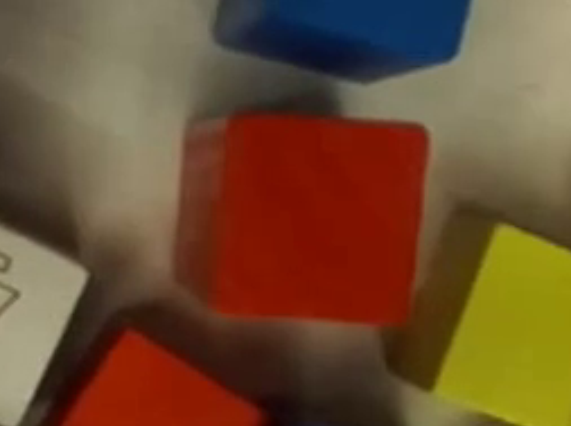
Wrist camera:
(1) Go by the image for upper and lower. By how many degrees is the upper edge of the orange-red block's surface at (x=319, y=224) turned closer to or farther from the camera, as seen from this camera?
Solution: 1° farther
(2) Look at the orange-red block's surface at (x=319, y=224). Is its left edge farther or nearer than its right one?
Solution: Nearer
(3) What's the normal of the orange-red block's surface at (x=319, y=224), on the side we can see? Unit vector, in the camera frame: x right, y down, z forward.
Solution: x=0.23, y=-0.03, z=-0.97
